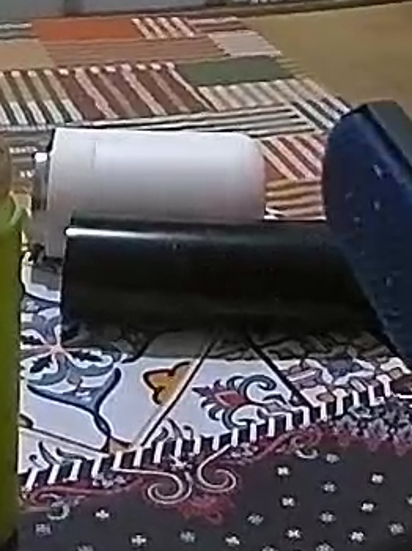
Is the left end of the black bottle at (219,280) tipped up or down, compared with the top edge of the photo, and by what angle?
0 deg.
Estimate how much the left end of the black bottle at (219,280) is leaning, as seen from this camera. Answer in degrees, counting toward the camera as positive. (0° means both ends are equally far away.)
7
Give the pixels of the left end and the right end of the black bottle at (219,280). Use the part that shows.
(60,275) and (378,276)
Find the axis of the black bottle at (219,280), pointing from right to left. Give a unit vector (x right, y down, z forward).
(-0.99, -0.04, -0.11)
